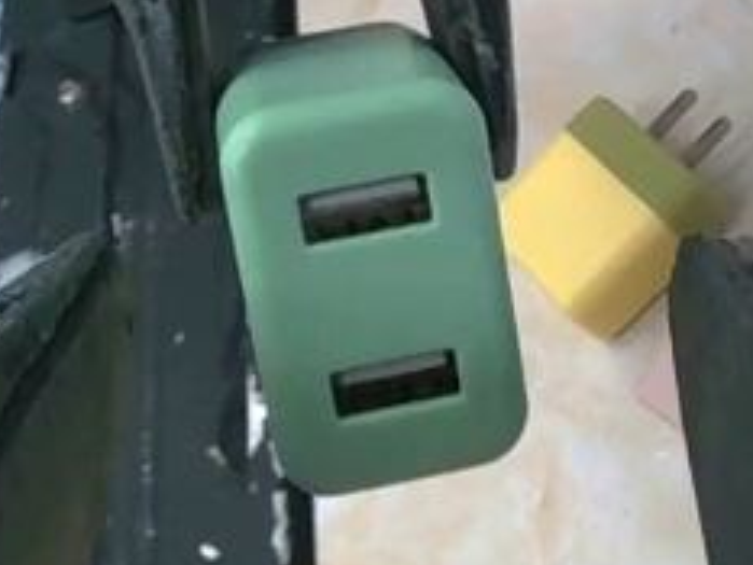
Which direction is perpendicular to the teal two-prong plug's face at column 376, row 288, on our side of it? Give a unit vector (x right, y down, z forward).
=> [0.06, 0.29, -0.95]
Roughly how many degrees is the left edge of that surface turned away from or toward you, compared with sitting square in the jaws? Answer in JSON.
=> {"direction": "toward", "degrees": 5}
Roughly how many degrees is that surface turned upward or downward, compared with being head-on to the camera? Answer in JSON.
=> {"direction": "down", "degrees": 17}
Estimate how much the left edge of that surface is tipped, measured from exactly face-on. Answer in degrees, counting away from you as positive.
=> -4
